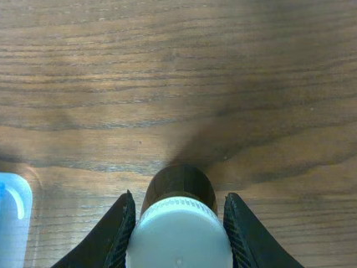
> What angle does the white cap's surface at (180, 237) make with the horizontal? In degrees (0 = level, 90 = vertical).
11 degrees
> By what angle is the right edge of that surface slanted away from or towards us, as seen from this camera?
away by 4 degrees
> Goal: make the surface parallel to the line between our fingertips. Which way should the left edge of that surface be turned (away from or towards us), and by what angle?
turn it away from us by 4 degrees
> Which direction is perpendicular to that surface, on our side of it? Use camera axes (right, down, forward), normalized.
[0.06, 0.01, -1.00]
